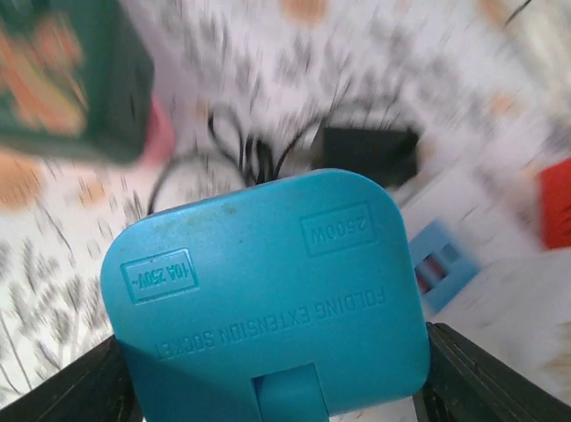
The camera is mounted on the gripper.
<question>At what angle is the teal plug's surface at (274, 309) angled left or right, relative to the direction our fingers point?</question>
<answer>3° right.</answer>
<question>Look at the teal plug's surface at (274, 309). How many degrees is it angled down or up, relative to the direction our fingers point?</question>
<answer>22° up.</answer>
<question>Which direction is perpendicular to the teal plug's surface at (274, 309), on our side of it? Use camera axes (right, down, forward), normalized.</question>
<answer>(0.03, 0.05, -1.00)</answer>
